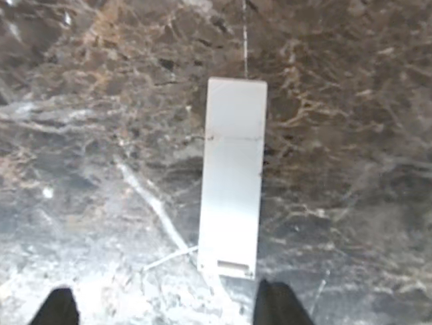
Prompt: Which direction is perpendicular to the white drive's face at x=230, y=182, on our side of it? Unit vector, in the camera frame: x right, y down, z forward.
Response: [-0.08, 0.25, -0.97]

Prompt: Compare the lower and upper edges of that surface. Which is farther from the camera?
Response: lower

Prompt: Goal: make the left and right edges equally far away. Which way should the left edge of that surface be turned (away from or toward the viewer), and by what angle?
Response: turn it toward the viewer by 3°

